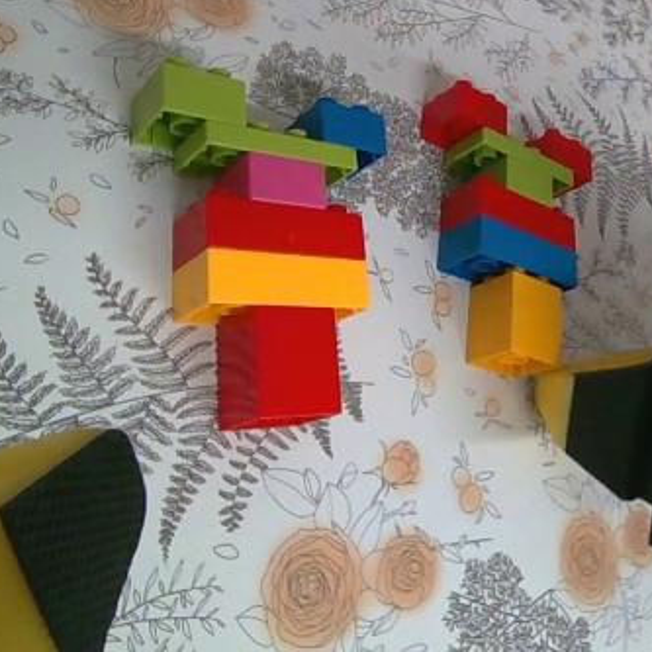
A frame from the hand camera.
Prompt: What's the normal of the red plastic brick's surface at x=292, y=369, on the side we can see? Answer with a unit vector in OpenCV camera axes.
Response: [0.48, -0.19, -0.86]

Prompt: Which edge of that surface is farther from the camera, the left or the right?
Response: Right.

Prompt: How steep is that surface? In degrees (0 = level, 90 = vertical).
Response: 2 degrees.

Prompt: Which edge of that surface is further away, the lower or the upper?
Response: Upper.

